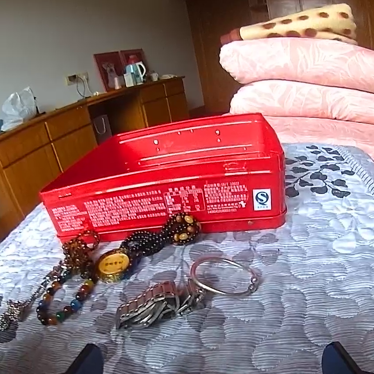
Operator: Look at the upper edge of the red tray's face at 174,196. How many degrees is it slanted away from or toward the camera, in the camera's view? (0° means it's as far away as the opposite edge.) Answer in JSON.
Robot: {"direction": "toward", "degrees": 26}
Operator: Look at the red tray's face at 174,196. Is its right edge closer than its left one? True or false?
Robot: true
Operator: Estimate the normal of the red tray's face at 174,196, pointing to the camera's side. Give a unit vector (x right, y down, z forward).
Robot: (-0.15, 0.40, -0.90)
